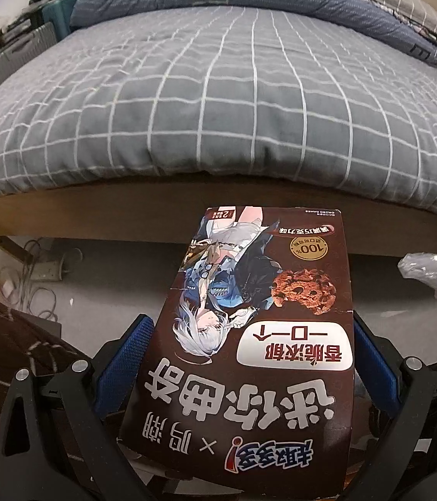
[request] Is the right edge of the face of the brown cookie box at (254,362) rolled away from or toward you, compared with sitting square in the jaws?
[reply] toward
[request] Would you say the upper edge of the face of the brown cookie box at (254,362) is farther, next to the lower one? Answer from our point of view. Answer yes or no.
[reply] yes
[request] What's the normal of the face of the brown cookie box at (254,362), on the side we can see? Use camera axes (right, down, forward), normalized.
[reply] (-0.22, -0.68, -0.70)
